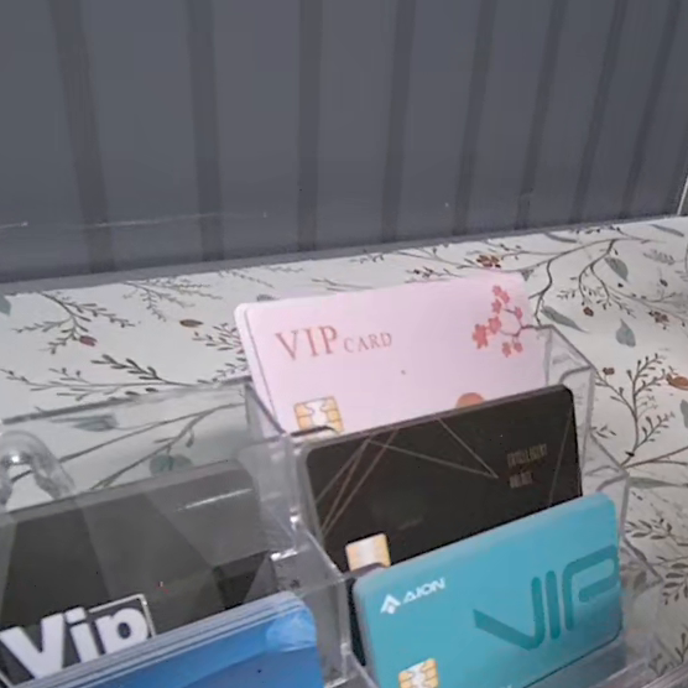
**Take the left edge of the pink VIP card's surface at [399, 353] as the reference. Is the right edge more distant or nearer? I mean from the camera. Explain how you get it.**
Normal (right, down, forward): [0.43, -0.14, -0.89]
Result: More distant.

